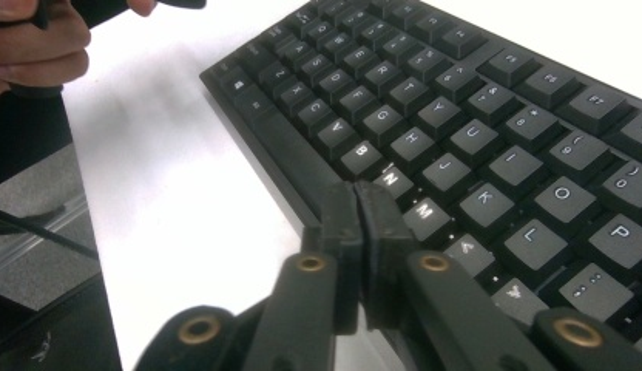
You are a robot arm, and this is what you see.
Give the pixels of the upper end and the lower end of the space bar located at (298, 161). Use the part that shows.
(262, 115) and (333, 206)
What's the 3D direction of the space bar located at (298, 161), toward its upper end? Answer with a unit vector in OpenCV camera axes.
x=-0.51, y=-0.64, z=0.57
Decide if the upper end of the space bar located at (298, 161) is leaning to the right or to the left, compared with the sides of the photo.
Left.
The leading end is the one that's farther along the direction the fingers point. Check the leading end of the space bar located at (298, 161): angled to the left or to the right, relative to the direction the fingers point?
Left.
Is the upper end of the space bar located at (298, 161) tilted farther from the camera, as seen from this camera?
Yes.
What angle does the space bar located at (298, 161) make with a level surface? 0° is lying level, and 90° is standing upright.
1 degree.
